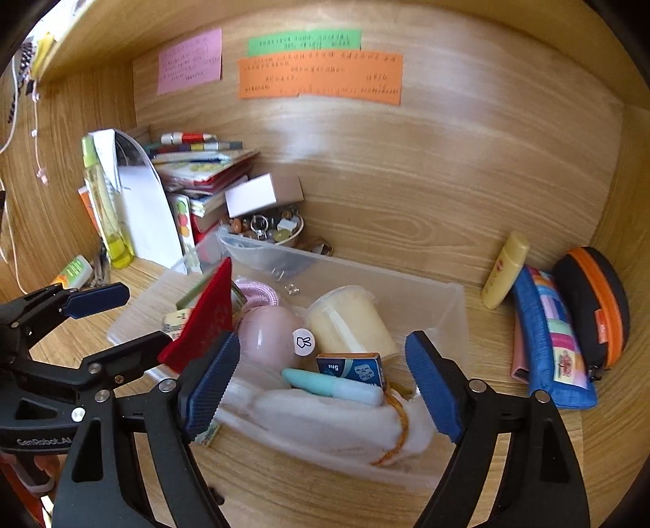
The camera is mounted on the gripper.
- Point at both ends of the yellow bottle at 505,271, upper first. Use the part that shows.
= 521,234 and 485,307
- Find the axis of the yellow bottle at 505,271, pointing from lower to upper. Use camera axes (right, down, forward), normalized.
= (0.04, -0.80, -0.60)
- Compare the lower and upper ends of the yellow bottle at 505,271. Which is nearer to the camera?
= upper
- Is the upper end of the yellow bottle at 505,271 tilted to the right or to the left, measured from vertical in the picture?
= right
